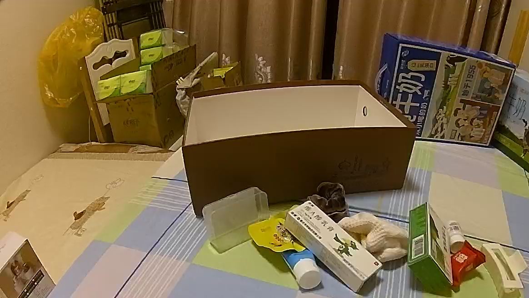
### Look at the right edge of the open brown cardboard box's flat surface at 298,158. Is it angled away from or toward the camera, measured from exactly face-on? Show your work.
Normal (right, down, forward): (0.14, 0.47, -0.87)
Result: Away

